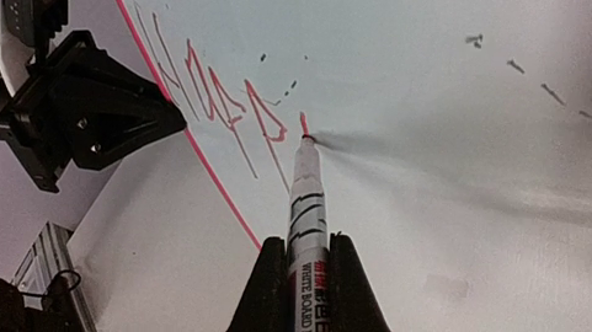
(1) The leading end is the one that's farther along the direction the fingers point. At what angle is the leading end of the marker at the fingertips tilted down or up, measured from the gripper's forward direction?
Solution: 16 degrees down.
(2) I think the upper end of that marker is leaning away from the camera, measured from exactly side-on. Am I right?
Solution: Yes.
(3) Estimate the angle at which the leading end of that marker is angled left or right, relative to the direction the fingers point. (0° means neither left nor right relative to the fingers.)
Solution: 1 degree left.
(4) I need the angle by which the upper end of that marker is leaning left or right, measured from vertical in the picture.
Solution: 1 degree left.
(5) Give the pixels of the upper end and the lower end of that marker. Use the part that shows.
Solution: 306,129 and 310,331
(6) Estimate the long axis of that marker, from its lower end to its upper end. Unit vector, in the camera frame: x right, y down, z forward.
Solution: [0.02, -0.46, 0.89]
